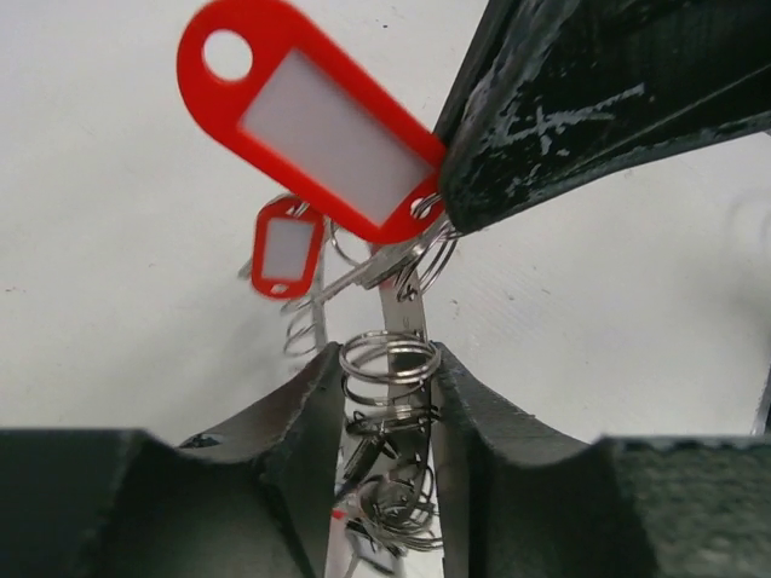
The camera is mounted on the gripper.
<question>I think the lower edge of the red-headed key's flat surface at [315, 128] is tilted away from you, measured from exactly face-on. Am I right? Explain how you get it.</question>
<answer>Normal (right, down, forward): [0.24, 0.57, -0.78]
Result: yes</answer>
